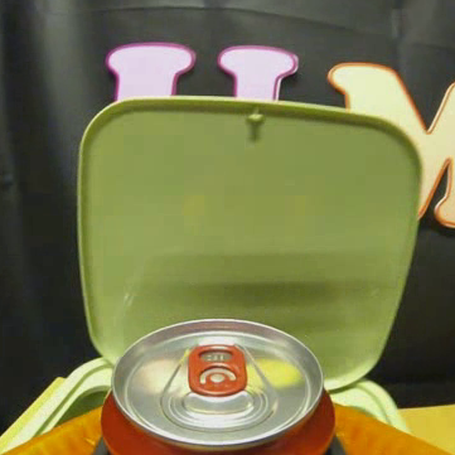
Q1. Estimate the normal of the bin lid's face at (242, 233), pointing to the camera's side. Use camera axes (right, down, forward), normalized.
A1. (-0.05, 0.29, -0.95)

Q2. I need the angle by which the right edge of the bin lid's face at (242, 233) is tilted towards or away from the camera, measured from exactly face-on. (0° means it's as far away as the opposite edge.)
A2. Towards by 1 degree

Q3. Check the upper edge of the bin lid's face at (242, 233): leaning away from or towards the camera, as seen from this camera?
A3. Towards

